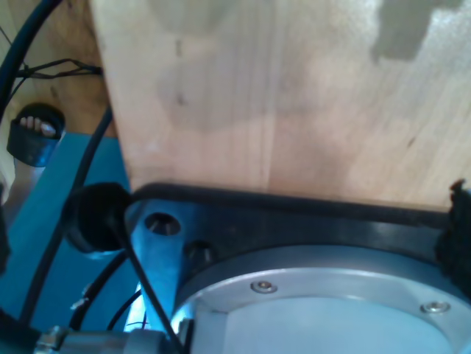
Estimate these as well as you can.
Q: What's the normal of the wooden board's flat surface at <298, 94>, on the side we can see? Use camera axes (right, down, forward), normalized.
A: x=-0.12, y=0.71, z=-0.70
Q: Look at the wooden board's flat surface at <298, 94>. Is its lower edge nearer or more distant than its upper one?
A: More distant.
